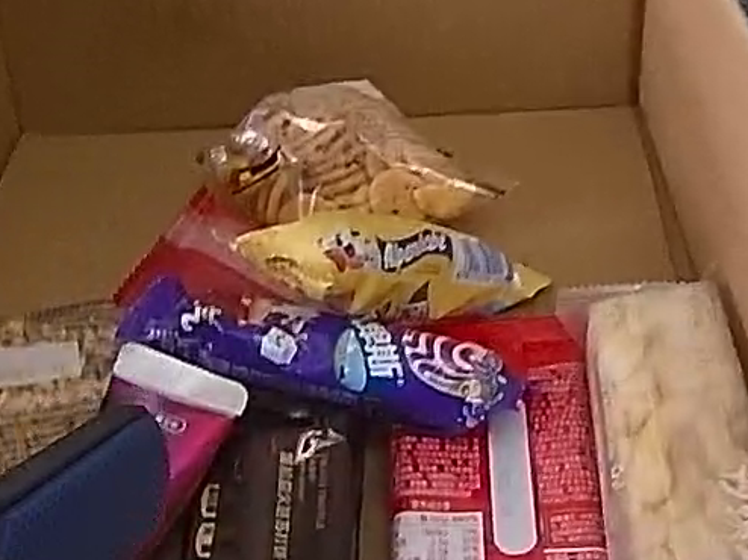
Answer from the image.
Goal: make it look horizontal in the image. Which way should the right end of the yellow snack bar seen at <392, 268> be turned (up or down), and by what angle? turn it 8 degrees up
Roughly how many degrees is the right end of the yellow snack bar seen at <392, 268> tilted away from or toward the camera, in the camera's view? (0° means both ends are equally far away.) 43 degrees away from the camera
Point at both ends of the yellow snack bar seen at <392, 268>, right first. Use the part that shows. <548, 288> and <236, 246>
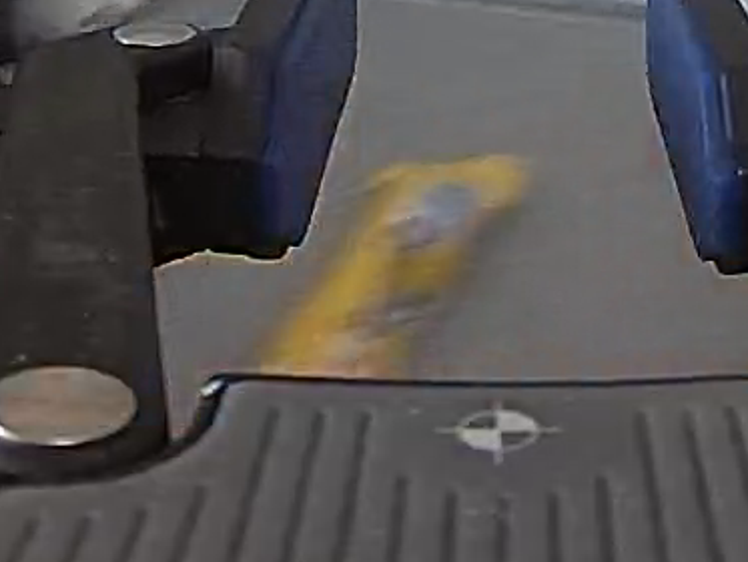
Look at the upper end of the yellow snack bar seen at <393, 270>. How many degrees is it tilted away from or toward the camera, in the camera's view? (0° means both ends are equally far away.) 52 degrees away from the camera
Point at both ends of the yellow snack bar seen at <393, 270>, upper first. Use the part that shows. <501, 143> and <283, 394>
